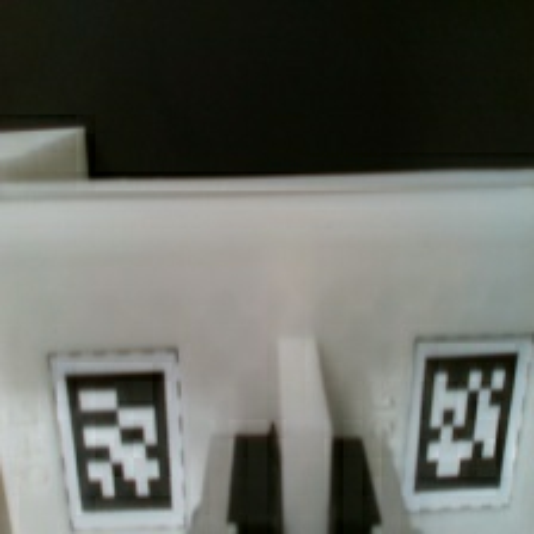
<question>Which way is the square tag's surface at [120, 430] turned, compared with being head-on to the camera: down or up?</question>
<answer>down</answer>
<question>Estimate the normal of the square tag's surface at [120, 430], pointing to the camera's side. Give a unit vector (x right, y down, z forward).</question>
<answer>[0.02, 0.35, -0.94]</answer>
